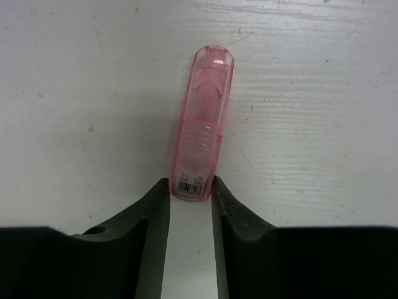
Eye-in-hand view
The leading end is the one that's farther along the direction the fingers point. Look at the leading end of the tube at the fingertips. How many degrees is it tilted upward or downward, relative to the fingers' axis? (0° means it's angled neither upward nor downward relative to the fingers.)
Up by 49 degrees
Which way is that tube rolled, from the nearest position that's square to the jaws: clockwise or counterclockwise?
CW
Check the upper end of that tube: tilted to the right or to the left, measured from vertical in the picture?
Right
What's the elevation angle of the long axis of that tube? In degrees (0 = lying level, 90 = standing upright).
10 degrees
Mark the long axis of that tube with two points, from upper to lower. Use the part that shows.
column 218, row 45 and column 186, row 201
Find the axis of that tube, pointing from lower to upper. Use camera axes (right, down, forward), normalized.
(0.20, -0.97, -0.14)
